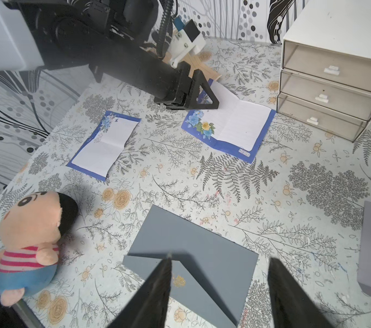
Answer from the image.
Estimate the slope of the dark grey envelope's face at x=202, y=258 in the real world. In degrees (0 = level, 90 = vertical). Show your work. Normal (right, down, forward): (-0.38, -0.41, -0.83)
Up: (-0.38, -0.41, -0.83)
Result: 0 degrees
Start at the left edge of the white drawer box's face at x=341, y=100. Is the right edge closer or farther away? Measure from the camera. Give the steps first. Normal (right, down, forward): (-0.60, 0.78, -0.18)
Result: closer
